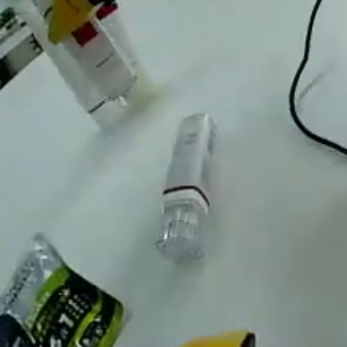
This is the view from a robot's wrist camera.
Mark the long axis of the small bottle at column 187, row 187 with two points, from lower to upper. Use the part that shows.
column 178, row 261 and column 200, row 113
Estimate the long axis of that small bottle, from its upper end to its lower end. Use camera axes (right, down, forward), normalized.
x=-0.15, y=0.77, z=-0.62
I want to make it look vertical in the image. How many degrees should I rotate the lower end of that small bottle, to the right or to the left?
Turn it to the right by 8°.
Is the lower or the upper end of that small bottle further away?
The upper end.
